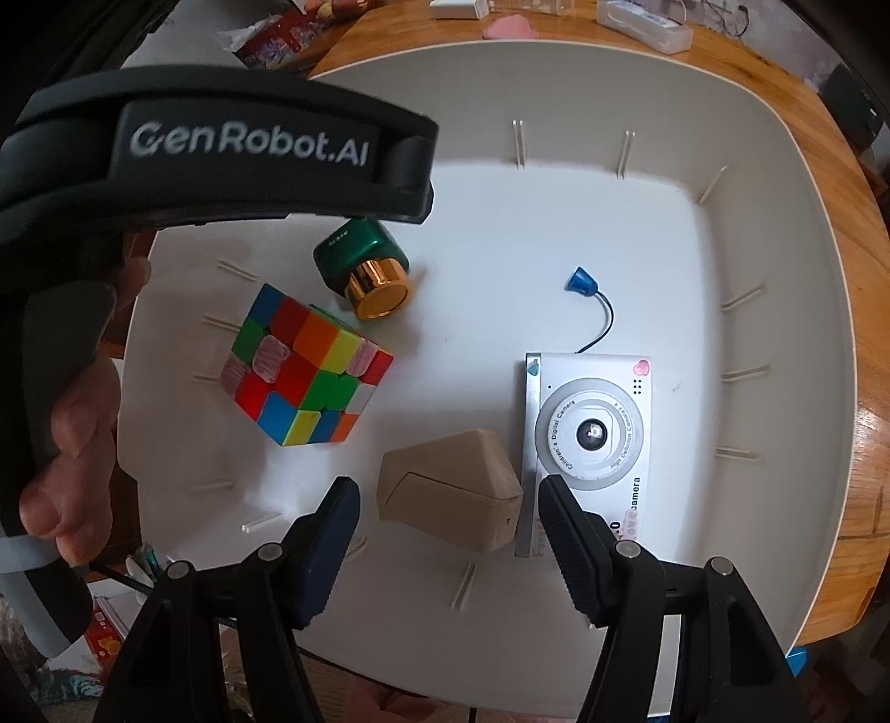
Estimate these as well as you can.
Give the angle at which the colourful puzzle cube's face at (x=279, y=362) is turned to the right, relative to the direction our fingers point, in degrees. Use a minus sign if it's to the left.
-14

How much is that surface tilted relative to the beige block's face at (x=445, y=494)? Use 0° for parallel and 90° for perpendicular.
5°

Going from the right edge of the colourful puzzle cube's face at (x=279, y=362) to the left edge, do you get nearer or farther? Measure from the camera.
farther

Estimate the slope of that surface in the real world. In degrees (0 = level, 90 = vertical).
0°

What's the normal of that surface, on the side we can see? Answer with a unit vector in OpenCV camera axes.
x=-0.24, y=-0.17, z=-0.96

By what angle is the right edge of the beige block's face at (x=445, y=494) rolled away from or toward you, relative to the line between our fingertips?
toward me by 17°

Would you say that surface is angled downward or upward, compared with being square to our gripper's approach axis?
upward

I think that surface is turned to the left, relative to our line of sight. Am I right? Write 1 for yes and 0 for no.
1

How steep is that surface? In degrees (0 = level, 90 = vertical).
5°

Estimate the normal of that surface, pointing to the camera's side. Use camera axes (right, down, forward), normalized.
x=-0.31, y=-0.22, z=-0.93

